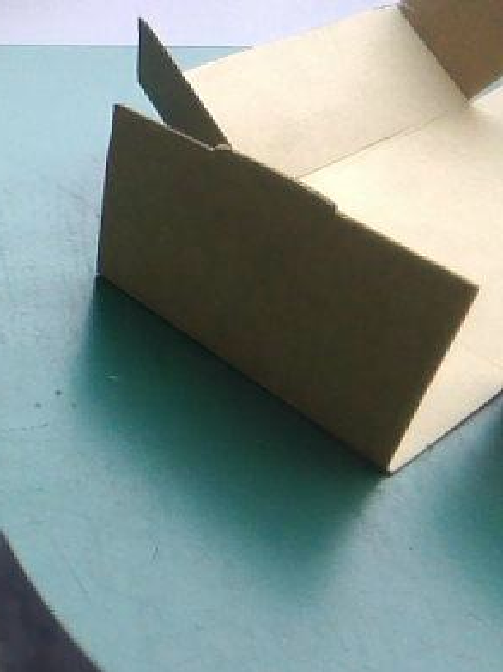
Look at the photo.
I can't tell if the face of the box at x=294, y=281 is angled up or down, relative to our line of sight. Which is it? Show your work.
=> Normal (right, down, forward): (-0.63, 0.42, -0.65)
Result: Down
